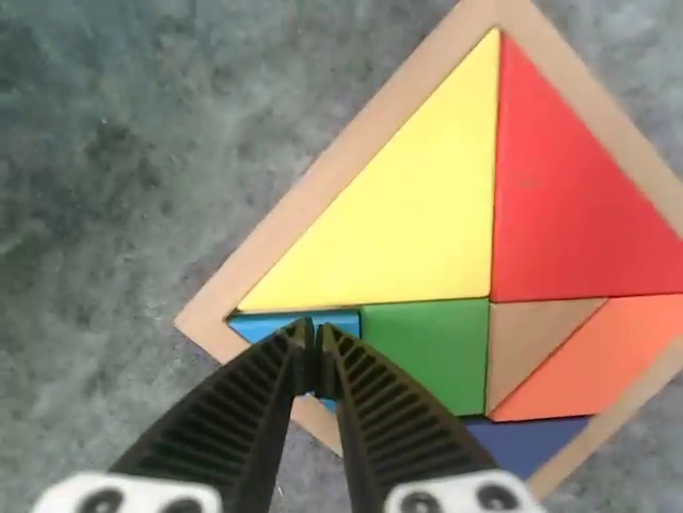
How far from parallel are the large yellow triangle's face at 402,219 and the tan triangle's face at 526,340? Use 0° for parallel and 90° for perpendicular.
2°.
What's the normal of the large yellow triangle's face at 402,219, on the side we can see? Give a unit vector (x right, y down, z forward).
[0.05, 0.20, -0.98]
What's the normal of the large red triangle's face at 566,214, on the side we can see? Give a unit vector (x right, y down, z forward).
[0.10, 0.20, -0.98]
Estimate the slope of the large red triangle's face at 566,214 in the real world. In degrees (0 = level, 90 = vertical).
1°.
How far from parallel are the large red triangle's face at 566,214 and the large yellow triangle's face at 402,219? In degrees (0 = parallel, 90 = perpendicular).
3°.
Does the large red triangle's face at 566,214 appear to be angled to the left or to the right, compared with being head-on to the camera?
Right.
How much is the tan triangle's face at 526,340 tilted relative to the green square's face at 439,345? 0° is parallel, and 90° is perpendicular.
2°.
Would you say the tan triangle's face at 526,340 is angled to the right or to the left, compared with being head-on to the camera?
Right.
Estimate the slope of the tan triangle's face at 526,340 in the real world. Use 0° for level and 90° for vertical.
0°.
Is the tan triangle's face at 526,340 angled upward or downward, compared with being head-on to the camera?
Down.
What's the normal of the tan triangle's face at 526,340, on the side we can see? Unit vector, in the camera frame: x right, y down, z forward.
[0.08, 0.20, -0.98]
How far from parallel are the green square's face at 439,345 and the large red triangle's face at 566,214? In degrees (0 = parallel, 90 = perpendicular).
3°.
